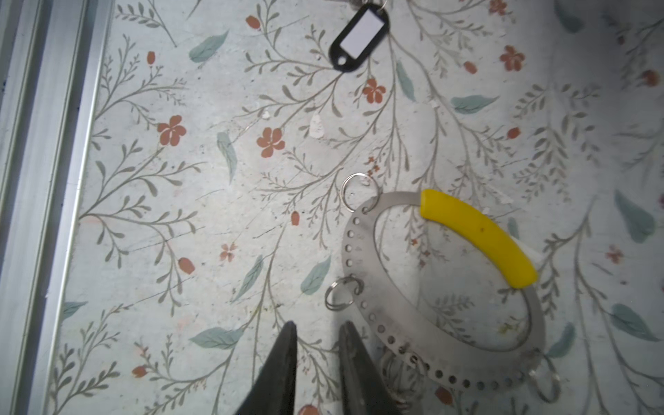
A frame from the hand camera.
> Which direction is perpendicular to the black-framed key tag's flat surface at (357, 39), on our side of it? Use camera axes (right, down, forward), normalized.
x=0.05, y=-0.03, z=-1.00
